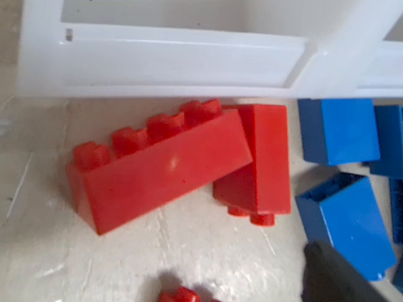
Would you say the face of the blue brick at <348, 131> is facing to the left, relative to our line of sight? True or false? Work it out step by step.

Normal (right, down, forward): x=0.43, y=0.04, z=-0.90
Result: False

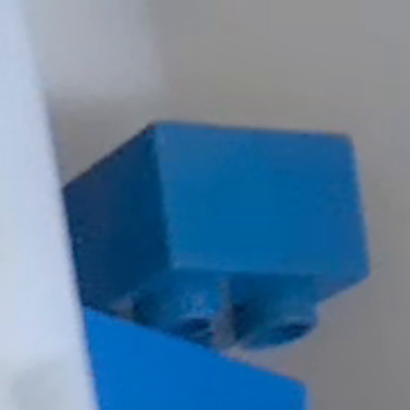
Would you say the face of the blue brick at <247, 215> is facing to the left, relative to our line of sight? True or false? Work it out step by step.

Normal (right, down, forward): x=0.64, y=-0.42, z=-0.65
Result: False

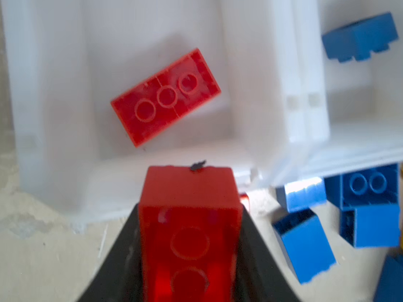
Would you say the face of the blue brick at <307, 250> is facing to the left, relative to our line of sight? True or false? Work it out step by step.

Normal (right, down, forward): x=0.13, y=0.24, z=-0.96
Result: False

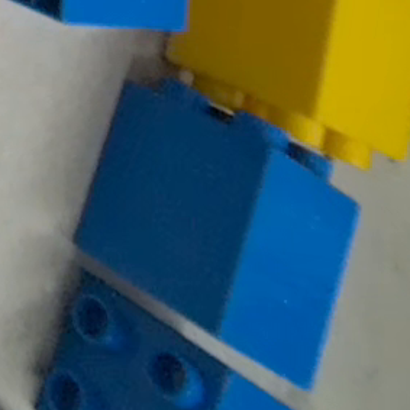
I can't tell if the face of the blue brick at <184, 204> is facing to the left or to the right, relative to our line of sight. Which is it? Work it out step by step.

Normal (right, down, forward): x=-0.42, y=-0.21, z=-0.88
Result: Left

